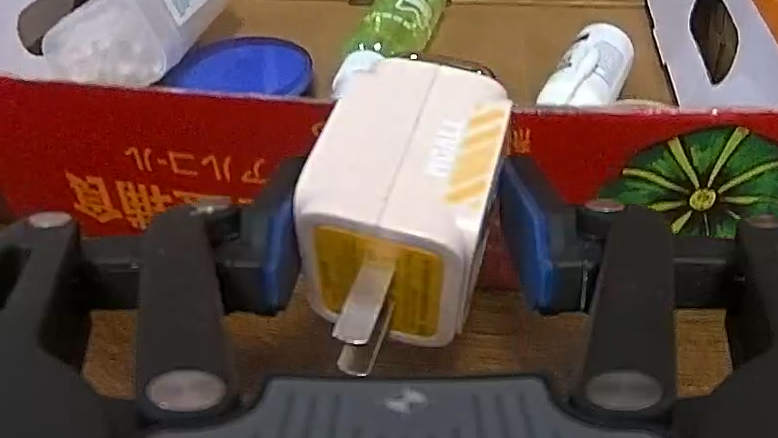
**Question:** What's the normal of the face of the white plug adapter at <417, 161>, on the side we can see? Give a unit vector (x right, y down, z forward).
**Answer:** x=0.01, y=-0.55, z=-0.83

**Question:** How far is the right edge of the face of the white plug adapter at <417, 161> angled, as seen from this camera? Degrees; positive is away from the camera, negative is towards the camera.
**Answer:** 2

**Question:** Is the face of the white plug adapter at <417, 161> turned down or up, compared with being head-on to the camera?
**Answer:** up

